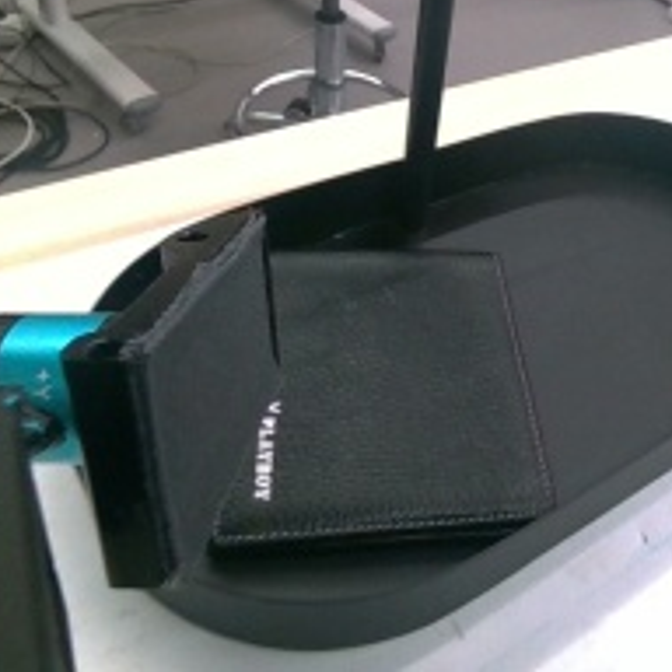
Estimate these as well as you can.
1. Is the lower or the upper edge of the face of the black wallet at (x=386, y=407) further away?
The upper edge.
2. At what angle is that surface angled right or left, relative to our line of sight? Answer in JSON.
{"direction": "right", "degrees": 3}
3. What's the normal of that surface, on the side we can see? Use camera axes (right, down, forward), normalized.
x=0.00, y=-0.63, z=-0.78
